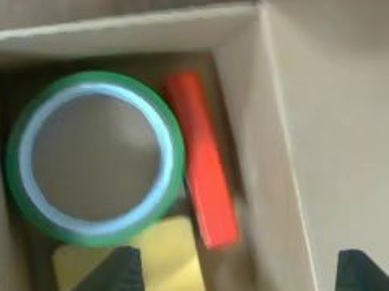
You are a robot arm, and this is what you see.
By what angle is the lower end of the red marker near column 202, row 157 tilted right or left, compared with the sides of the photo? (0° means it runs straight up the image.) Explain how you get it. Ends: lower column 221, row 246; upper column 184, row 71
Result: Right by 12°.
